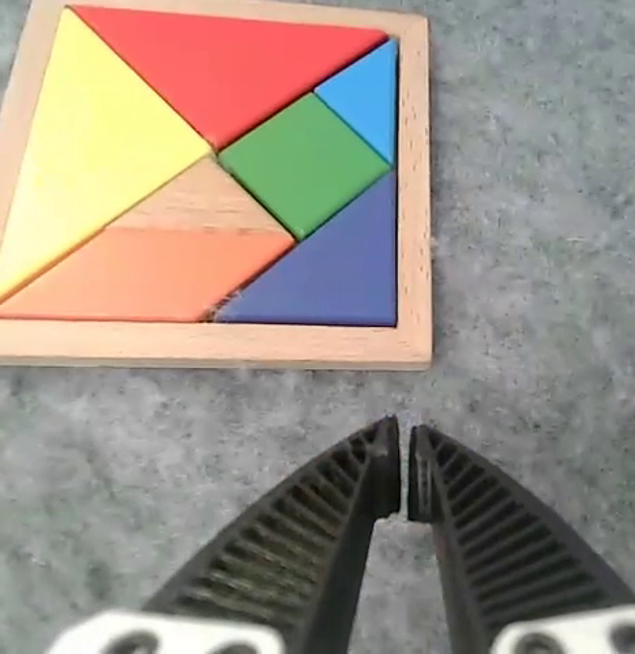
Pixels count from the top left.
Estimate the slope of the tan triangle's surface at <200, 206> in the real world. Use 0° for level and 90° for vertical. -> 1°
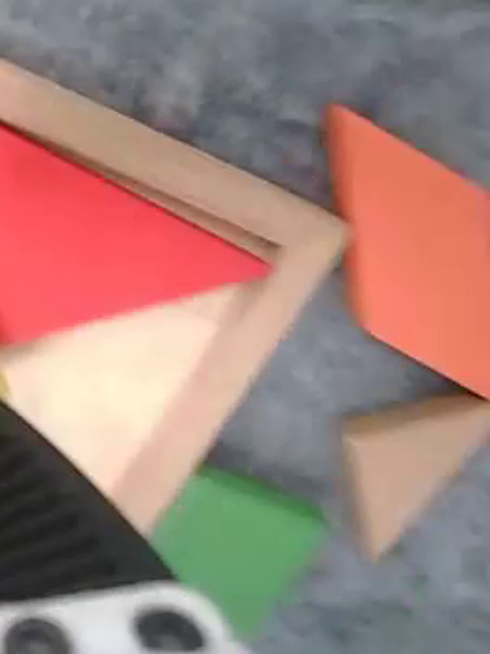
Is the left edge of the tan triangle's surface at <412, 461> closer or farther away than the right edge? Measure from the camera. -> closer
